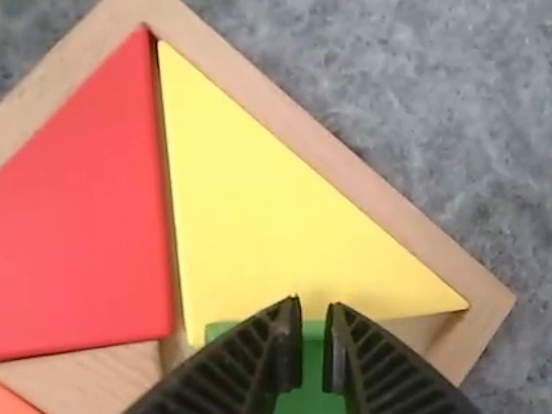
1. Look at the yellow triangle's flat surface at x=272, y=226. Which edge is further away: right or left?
Right.
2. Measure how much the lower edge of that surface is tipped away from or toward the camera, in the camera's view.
Toward by 4 degrees.
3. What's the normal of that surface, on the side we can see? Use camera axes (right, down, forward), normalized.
(0.15, -0.11, -0.98)
